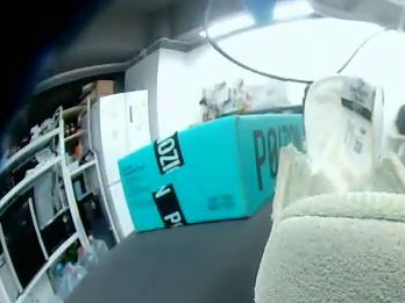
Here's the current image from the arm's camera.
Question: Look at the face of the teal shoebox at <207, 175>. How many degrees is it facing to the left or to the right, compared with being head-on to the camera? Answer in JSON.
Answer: {"direction": "left", "degrees": 31}

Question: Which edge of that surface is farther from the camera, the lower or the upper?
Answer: Lower.

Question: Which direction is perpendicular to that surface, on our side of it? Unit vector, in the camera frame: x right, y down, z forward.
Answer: [-0.52, 0.17, -0.84]

